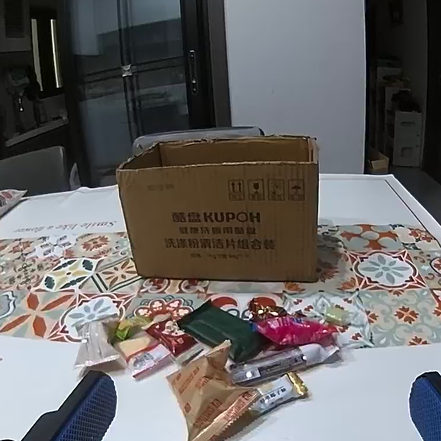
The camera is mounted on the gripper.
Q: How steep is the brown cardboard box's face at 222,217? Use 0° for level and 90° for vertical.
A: 89 deg
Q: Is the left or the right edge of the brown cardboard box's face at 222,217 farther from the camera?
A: the left edge
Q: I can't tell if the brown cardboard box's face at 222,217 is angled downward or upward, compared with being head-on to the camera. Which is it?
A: downward
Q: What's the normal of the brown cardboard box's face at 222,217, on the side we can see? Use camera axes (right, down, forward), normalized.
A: [-0.21, 0.44, -0.88]
